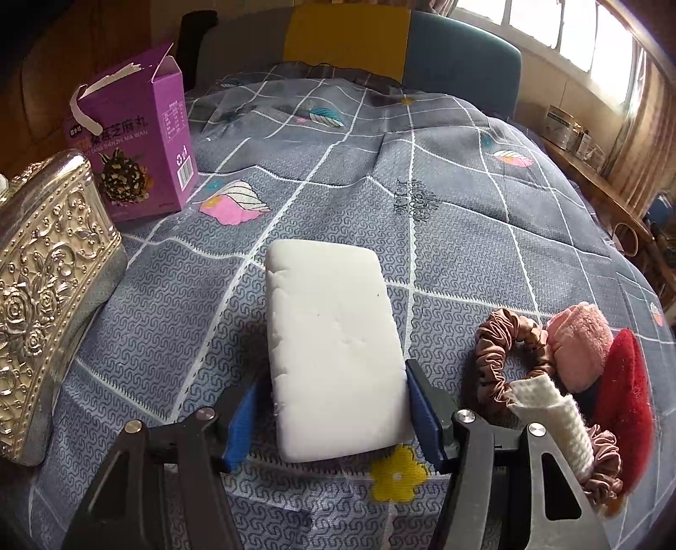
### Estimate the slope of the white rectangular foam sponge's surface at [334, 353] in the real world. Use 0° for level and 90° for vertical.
13 deg

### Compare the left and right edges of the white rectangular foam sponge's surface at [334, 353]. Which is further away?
Right

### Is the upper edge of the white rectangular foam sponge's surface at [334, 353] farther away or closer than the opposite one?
Farther away

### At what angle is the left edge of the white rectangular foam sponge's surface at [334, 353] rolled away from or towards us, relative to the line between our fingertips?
14 deg towards

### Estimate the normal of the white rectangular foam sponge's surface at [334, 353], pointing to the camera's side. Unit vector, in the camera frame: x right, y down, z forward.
(0.24, -0.50, -0.83)

